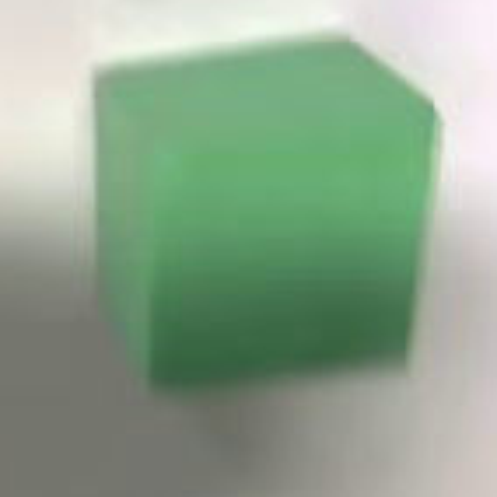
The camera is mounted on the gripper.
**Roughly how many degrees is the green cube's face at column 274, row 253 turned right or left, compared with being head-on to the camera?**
18 deg right.

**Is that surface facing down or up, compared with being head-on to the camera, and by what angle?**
21 deg down.

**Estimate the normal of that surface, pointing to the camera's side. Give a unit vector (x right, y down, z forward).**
[0.27, 0.34, -0.90]

